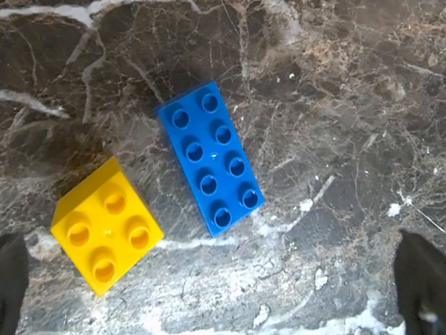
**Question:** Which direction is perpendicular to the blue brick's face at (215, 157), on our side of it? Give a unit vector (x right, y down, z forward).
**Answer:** [0.32, 0.18, -0.93]

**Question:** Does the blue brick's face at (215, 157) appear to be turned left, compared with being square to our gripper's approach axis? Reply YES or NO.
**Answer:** NO

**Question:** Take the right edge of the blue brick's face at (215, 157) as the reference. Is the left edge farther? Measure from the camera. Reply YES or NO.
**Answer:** NO

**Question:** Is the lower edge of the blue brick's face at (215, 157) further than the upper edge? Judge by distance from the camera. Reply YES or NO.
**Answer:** YES

